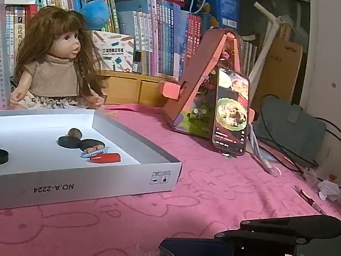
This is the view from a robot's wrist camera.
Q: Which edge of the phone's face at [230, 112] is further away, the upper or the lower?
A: The upper edge
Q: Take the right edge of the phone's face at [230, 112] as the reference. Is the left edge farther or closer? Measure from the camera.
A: Closer
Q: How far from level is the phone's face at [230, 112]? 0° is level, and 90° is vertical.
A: 65 deg
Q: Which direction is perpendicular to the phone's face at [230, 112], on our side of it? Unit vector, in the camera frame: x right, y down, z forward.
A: (0.31, -0.15, -0.94)
